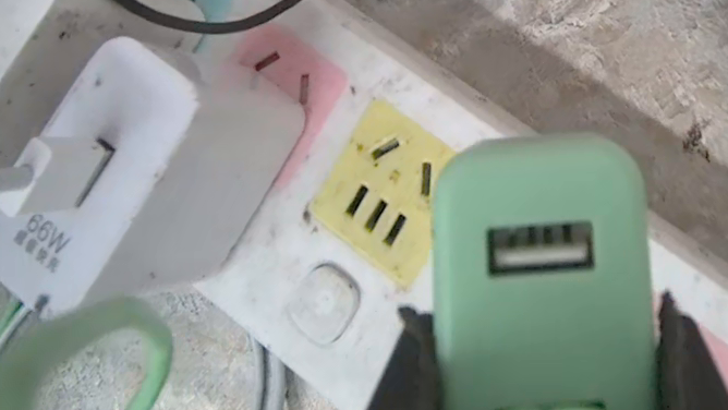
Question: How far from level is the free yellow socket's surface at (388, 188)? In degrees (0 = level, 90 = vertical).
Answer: 1°

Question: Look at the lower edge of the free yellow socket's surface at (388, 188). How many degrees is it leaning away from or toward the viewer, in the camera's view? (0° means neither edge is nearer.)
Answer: 4° away

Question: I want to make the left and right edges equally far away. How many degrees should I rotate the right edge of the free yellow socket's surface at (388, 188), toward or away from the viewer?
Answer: Turn it 21° away from the viewer

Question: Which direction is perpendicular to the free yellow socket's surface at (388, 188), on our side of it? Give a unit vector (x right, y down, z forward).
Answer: (-0.38, 0.07, -0.92)

